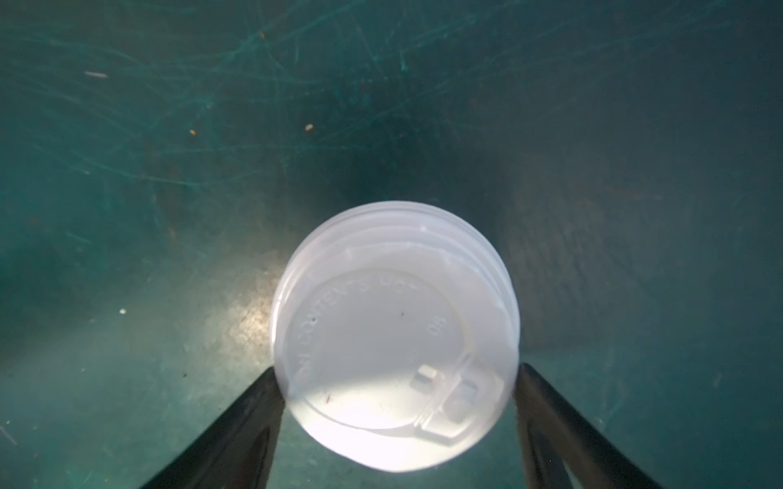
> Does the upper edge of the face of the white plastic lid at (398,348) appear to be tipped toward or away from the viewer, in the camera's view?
Toward the viewer.
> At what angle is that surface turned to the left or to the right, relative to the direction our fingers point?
1° to the left.
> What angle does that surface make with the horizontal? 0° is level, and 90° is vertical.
7°.
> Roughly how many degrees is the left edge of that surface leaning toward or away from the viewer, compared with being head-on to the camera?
0°.
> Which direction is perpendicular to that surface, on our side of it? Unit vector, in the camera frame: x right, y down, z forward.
x=-0.02, y=0.17, z=-0.98
